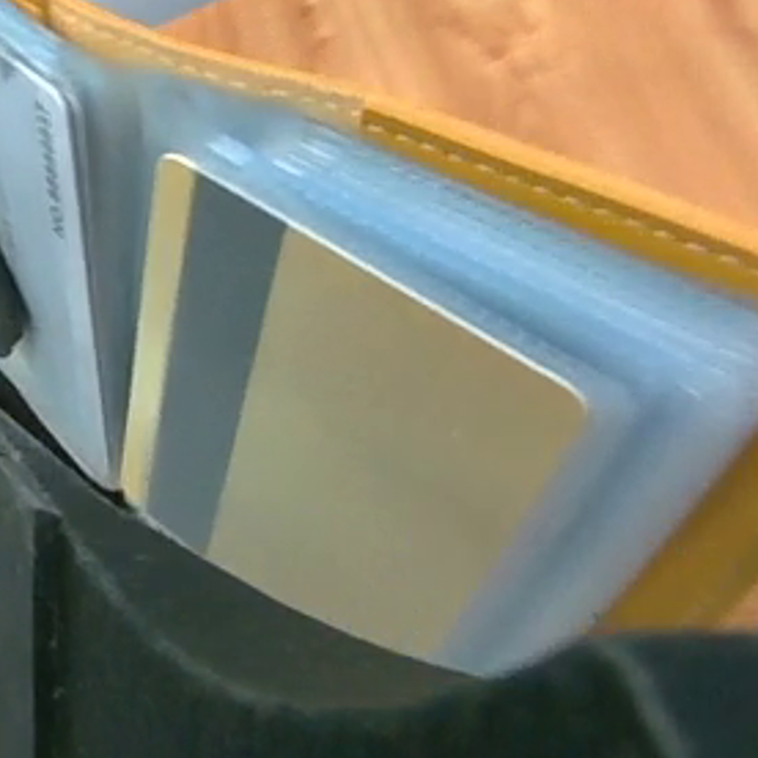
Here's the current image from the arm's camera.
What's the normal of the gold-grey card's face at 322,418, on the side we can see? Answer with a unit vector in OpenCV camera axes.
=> (-0.69, 0.42, -0.59)
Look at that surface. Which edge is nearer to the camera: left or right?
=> Right.
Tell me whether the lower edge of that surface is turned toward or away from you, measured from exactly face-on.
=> Away.
